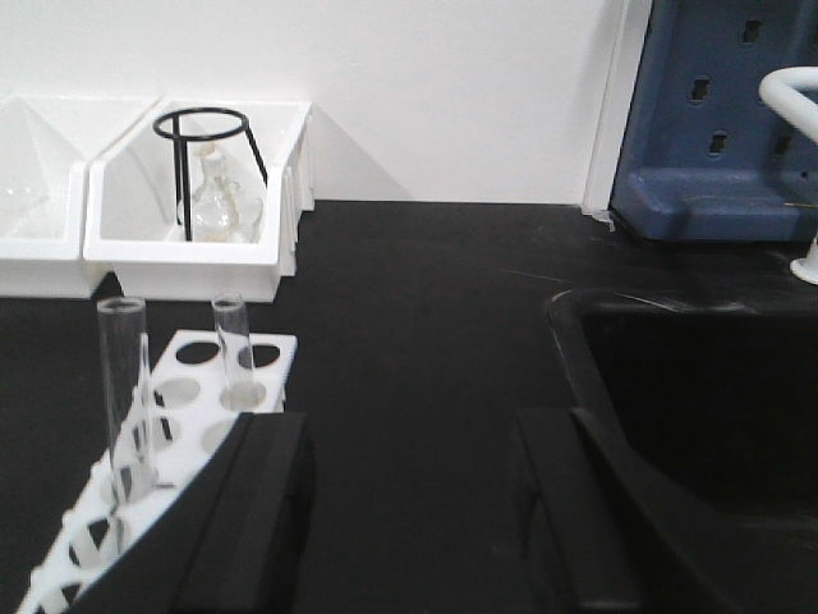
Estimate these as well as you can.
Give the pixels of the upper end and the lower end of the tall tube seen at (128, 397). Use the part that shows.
(119, 297) and (136, 501)
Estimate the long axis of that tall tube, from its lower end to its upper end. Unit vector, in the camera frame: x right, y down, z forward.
(0.04, -0.95, -0.30)
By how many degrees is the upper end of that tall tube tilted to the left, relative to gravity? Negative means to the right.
-10
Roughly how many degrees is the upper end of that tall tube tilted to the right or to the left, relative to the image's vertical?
left by 5 deg
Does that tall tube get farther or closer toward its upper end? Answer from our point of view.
closer
